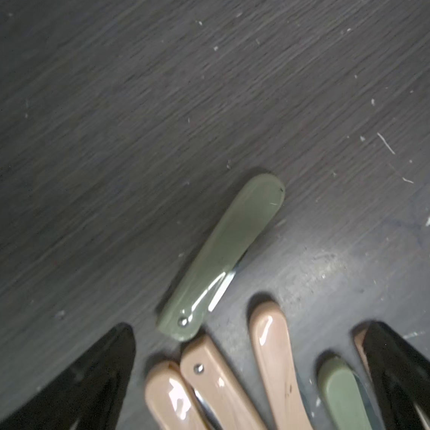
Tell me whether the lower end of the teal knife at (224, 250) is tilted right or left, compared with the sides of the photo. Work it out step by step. Ends: lower (169, 338); upper (272, 174)
Result: left
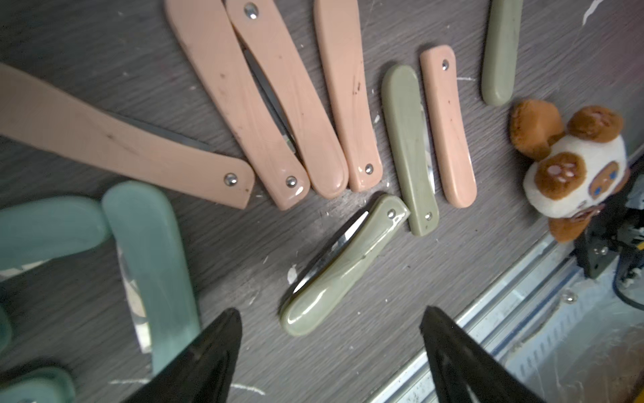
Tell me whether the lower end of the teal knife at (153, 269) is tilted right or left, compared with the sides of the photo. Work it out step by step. Ends: lower (174, 363); upper (134, 180)
Result: right
